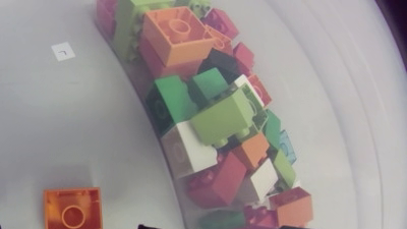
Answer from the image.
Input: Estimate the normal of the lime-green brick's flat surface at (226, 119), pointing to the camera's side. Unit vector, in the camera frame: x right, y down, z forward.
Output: (-0.77, 0.25, -0.58)
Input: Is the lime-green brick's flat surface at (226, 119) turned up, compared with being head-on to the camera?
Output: no
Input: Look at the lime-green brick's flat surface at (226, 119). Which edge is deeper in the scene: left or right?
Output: the left edge
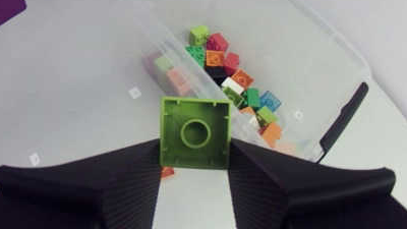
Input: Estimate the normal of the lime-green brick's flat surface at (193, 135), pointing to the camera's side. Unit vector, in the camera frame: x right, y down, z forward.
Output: (0.07, -0.04, -1.00)
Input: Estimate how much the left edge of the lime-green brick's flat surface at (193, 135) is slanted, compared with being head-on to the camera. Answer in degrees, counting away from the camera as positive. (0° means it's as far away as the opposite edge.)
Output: -2
